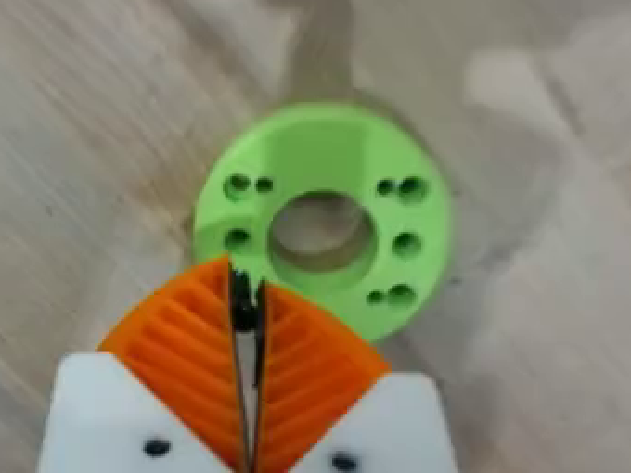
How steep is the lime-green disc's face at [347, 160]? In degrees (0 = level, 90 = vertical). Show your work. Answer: Normal (right, down, forward): [0.04, 0.34, -0.94]
Up: [0.04, 0.34, -0.94]
Result: 0°
